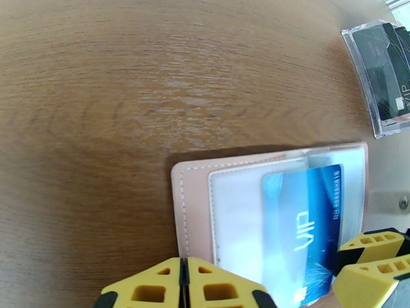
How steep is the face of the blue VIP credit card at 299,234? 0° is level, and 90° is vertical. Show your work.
Normal (right, down, forward): [0.12, -0.05, -0.99]
Up: [0.35, -0.03, -0.93]
Result: 14°.

